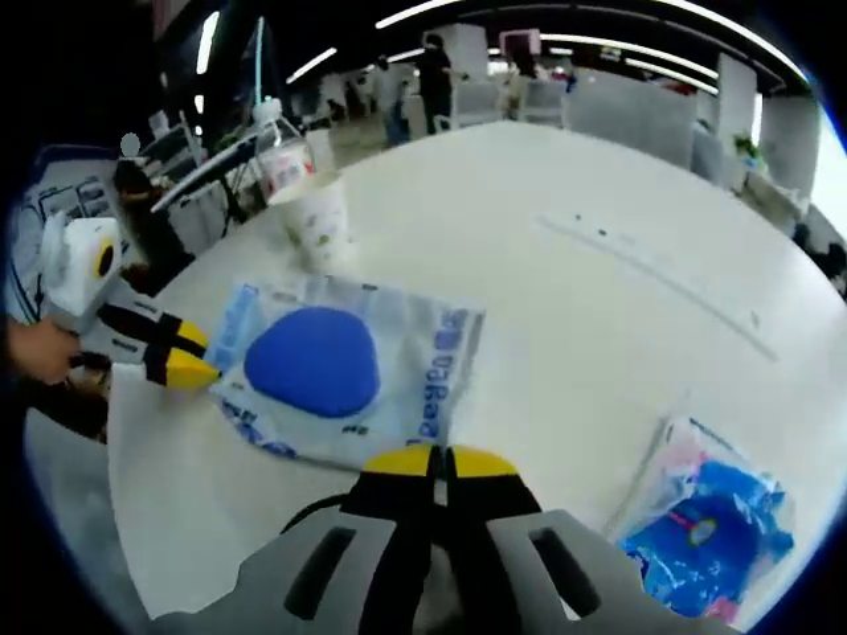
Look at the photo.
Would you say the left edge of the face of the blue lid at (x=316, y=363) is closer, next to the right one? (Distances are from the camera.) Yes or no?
No
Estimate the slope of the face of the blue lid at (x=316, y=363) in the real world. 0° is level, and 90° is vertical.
3 degrees
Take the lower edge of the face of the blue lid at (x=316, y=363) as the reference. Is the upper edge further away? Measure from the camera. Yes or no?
Yes
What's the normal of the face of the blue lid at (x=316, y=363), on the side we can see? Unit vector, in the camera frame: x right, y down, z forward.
(-0.12, -0.64, -0.76)
